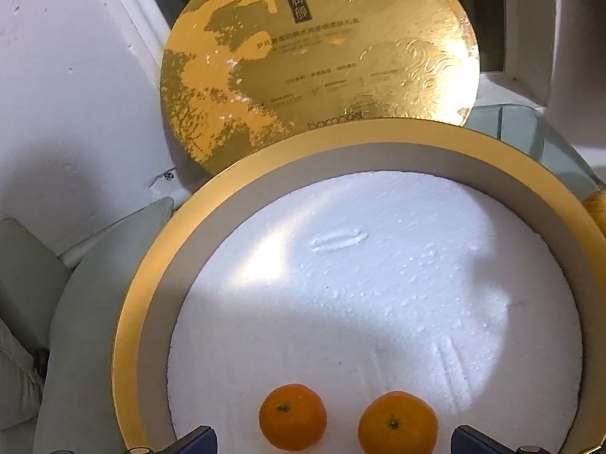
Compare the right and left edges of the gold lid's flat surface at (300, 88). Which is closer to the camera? Right.
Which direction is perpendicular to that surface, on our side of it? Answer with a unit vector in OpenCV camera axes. x=-0.13, y=0.12, z=-0.99
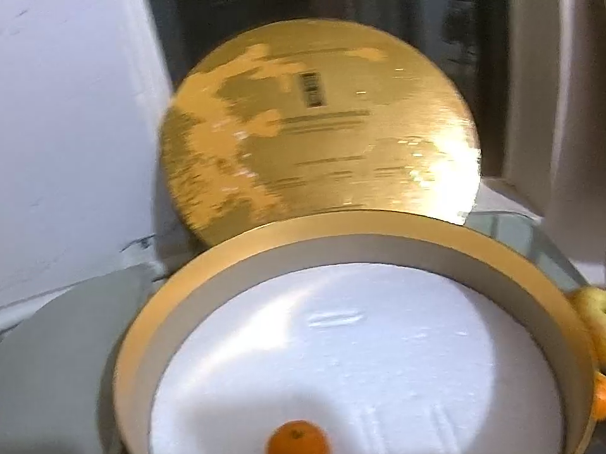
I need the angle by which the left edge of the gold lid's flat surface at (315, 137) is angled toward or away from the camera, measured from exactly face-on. 2° toward.
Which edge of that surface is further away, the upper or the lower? Upper.
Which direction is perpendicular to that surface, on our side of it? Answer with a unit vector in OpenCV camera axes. x=0.01, y=-0.19, z=-0.98
